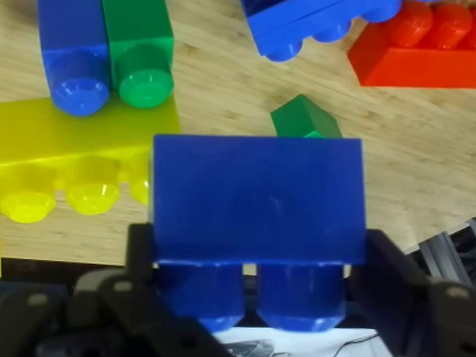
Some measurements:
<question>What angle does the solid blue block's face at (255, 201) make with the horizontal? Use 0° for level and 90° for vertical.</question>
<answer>74°.</answer>
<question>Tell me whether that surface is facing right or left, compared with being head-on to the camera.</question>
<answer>Right.</answer>
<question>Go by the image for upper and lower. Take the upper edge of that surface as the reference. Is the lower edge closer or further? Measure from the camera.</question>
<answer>Closer.</answer>
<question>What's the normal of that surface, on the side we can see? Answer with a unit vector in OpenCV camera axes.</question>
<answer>[0.20, -0.26, -0.94]</answer>
